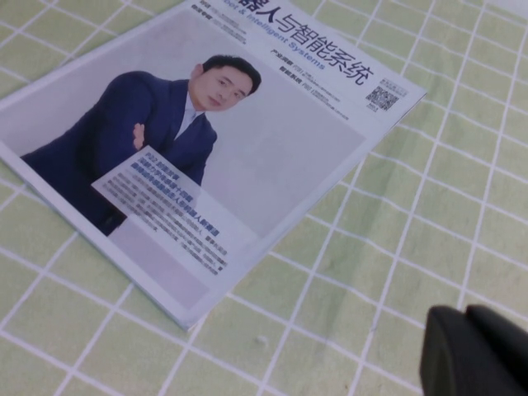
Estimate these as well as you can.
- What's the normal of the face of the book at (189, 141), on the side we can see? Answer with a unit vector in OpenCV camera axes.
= x=0.16, y=-0.52, z=-0.84
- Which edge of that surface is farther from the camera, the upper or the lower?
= upper
